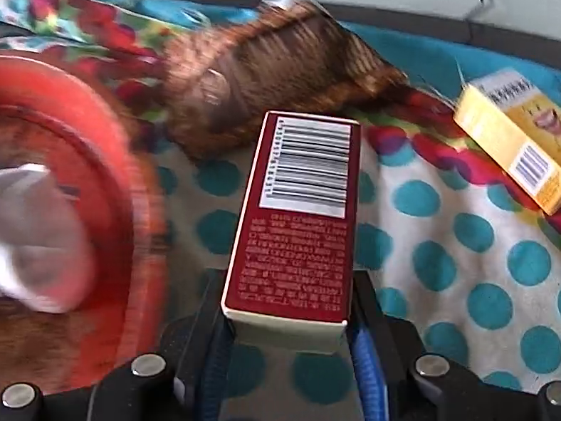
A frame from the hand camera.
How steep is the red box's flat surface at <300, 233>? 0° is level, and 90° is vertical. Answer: 11 degrees
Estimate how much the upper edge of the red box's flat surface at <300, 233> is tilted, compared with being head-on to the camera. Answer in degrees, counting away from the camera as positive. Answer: 24
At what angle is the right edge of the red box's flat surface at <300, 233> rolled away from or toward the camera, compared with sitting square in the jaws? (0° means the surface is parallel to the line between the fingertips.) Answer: 0 degrees
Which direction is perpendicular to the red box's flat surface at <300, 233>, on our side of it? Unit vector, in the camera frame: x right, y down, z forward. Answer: x=0.00, y=-0.45, z=-0.89
